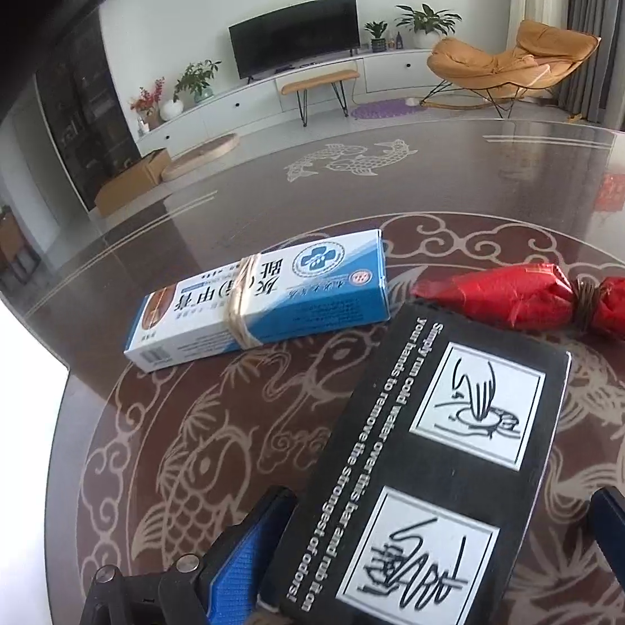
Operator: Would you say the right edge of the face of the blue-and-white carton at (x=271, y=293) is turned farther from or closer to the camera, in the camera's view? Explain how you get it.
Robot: Normal (right, down, forward): x=-0.31, y=-0.64, z=-0.70
Result: closer to the camera
